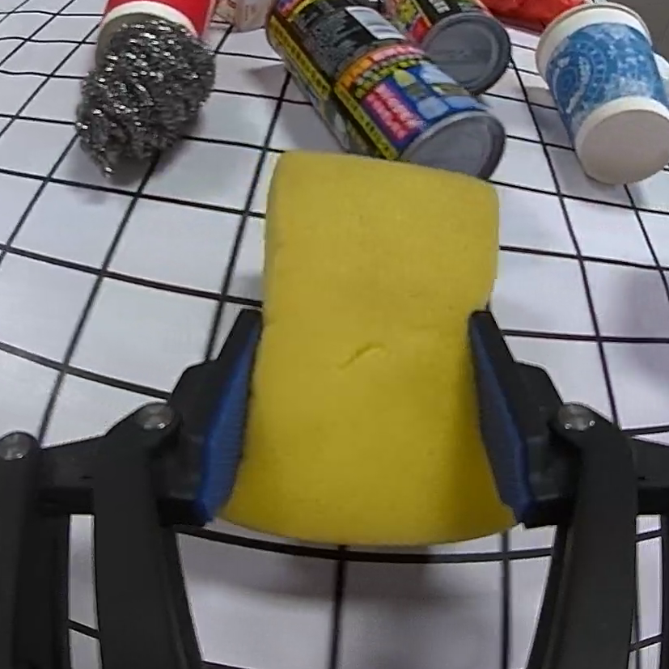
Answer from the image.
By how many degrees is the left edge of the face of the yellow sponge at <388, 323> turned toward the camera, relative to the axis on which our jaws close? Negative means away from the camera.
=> 8
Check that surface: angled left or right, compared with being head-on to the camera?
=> right
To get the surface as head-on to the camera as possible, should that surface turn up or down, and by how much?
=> turn it 20° down
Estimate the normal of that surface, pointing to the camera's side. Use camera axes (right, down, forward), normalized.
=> x=0.11, y=-0.32, z=-0.94
